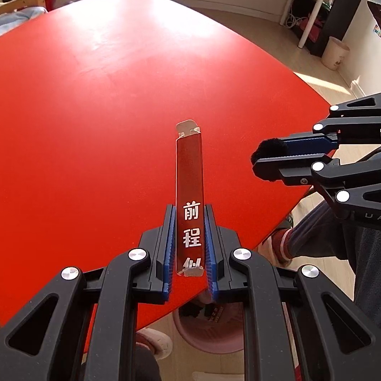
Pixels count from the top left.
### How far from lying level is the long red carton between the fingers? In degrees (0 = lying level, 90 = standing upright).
6 degrees

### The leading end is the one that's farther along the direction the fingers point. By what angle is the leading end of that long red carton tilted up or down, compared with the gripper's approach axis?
up by 48 degrees

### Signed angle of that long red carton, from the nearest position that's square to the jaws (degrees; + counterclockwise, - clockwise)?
0

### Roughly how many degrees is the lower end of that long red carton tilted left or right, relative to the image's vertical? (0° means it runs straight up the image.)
0 degrees

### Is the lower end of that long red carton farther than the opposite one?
no

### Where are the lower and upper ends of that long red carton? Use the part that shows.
column 190, row 277 and column 189, row 119

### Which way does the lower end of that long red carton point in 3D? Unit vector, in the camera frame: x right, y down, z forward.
(0.01, 0.95, -0.32)

